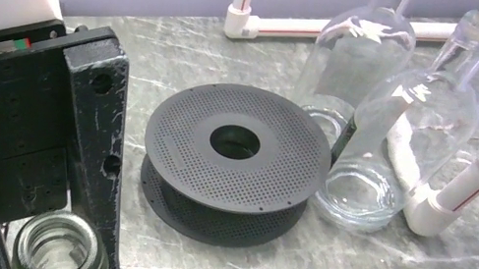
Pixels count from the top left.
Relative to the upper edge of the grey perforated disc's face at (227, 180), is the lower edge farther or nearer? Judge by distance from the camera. nearer
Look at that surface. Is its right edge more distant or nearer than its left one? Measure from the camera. more distant
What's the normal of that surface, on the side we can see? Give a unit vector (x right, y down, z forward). [0.22, -0.72, -0.66]
